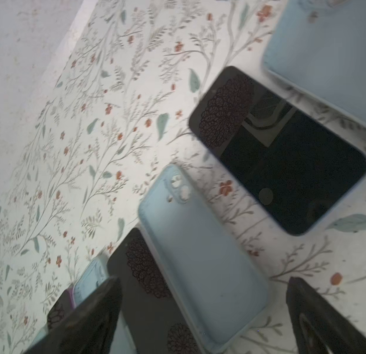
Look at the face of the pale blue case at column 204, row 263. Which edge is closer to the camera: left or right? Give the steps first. Normal (right, down, forward): (-0.60, -0.18, -0.78)
Result: the right edge
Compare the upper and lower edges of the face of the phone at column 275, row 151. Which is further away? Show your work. Normal (right, down, forward): (-0.58, -0.17, -0.80)
Result: the upper edge
